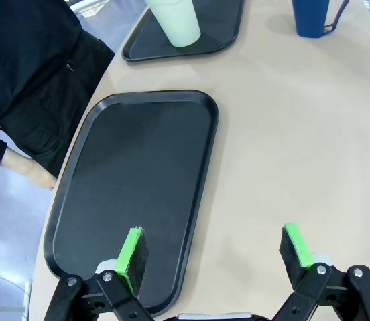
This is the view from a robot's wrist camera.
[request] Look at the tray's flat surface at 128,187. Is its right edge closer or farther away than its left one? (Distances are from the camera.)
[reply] closer
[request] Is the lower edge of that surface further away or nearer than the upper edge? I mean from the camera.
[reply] nearer
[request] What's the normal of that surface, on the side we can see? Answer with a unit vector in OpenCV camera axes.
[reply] [-0.33, -0.41, -0.85]
